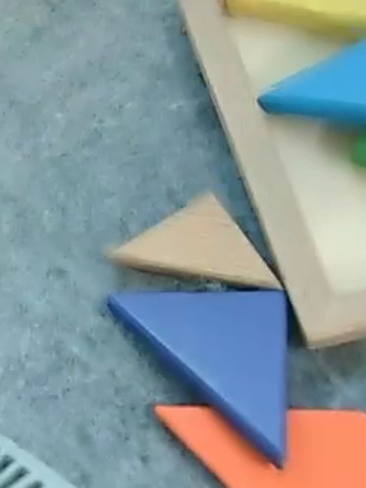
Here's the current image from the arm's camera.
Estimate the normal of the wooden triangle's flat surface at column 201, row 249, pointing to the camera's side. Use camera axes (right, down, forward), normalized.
[-0.15, -0.36, -0.92]
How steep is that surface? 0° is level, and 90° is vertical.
2 deg.
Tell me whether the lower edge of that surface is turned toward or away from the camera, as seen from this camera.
Toward the camera.
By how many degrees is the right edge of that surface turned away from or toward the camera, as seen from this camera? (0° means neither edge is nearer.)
8 deg toward the camera.
